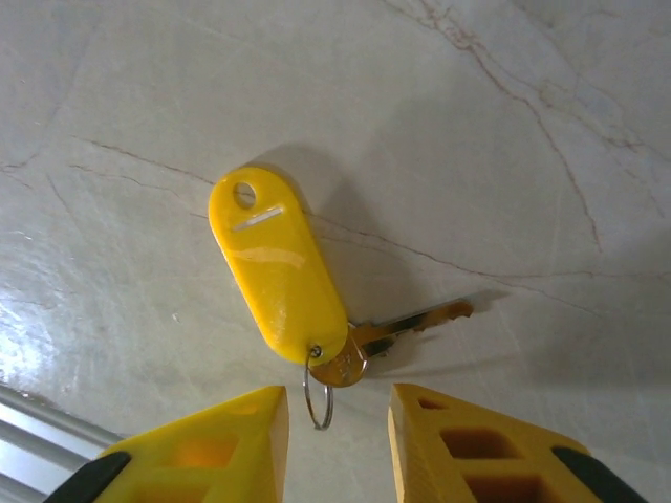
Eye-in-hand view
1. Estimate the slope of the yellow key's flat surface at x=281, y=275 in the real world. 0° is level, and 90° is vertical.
6°
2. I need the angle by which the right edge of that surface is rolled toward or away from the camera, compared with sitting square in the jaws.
11° toward the camera
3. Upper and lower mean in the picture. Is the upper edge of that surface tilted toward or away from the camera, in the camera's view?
toward the camera
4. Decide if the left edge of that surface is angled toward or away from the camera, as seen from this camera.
away from the camera
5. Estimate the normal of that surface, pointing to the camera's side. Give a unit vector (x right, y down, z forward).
x=-0.18, y=0.25, z=-0.95
